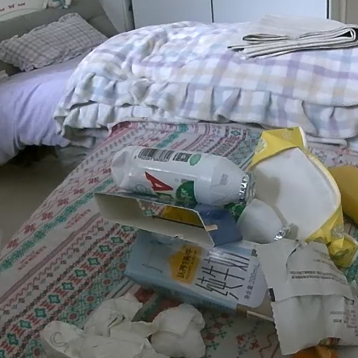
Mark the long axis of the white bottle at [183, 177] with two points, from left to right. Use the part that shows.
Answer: [111, 165] and [254, 192]
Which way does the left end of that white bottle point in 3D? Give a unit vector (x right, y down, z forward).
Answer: x=-0.89, y=-0.17, z=0.43
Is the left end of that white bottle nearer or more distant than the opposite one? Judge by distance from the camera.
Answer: More distant.
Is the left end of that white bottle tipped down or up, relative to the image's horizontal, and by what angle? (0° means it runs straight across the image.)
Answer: Up by 11°.
